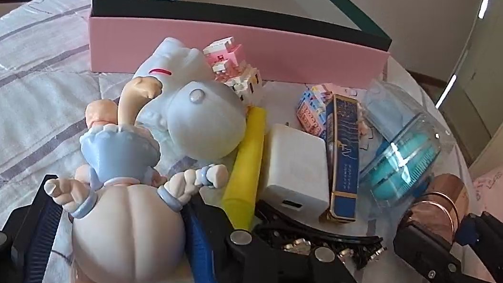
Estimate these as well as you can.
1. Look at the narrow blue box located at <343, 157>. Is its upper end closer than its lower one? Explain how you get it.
Ends: upper <339, 93>; lower <340, 222>
Axis, lower to upper (right, down, forward): x=0.10, y=-0.90, z=0.42
Result: No
